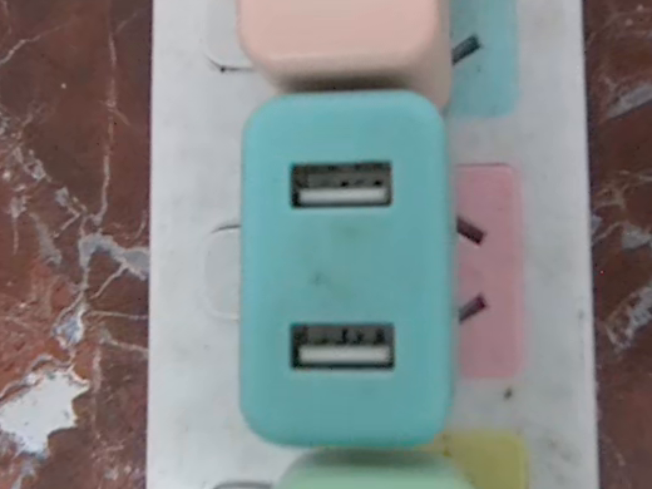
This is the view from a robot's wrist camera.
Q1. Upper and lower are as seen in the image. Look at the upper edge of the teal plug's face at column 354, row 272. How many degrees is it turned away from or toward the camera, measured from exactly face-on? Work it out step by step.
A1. Normal (right, down, forward): [-0.18, -0.04, -0.98]
Result: 0°

